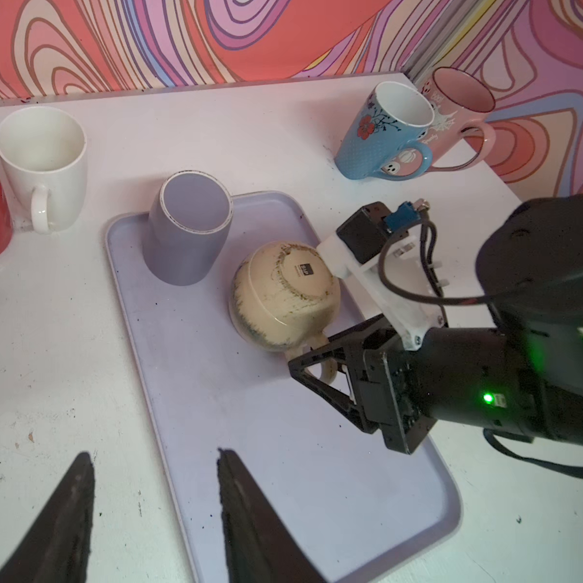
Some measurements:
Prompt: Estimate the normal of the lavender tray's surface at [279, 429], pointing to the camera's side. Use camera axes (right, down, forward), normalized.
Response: x=0.48, y=-0.44, z=-0.76

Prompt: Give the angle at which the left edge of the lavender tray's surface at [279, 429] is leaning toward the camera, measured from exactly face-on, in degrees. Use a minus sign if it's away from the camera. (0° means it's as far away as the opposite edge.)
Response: 28

